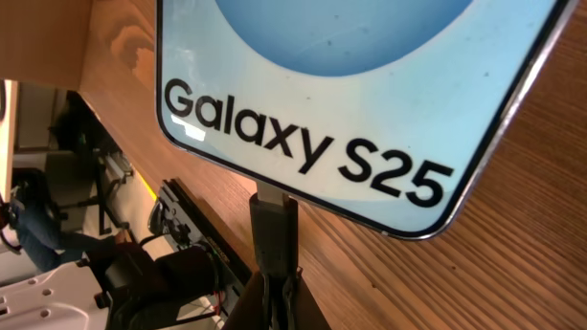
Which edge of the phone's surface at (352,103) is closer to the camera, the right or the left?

right

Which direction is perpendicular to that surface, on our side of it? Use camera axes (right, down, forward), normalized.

[-0.36, 0.29, -0.89]

